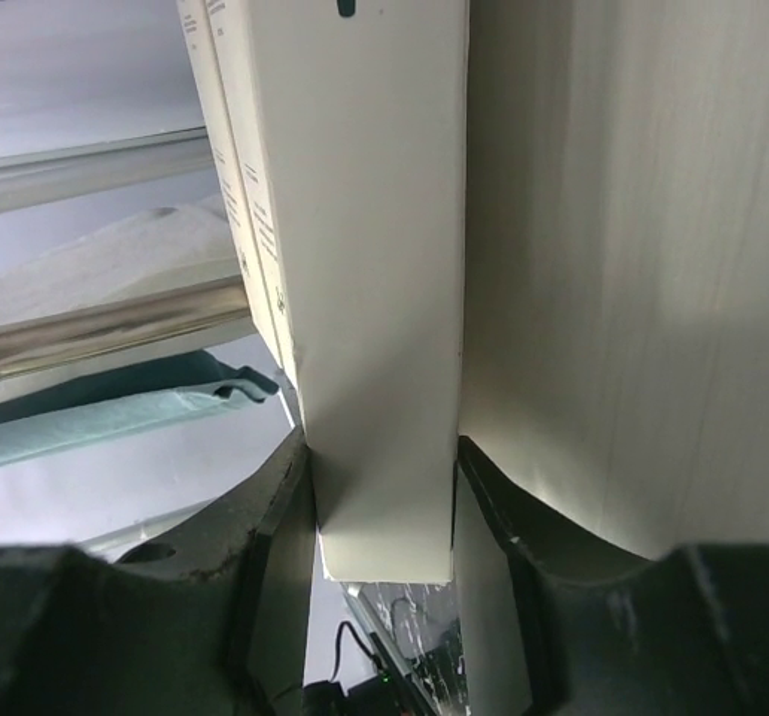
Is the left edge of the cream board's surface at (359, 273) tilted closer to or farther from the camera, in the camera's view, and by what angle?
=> farther by 7 degrees
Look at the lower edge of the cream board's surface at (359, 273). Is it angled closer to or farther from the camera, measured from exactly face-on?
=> farther
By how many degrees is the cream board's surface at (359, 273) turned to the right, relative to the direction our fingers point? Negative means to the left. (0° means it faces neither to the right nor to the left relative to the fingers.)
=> -4
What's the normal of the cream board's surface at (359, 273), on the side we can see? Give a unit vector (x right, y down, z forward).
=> [-0.08, 0.49, -0.87]
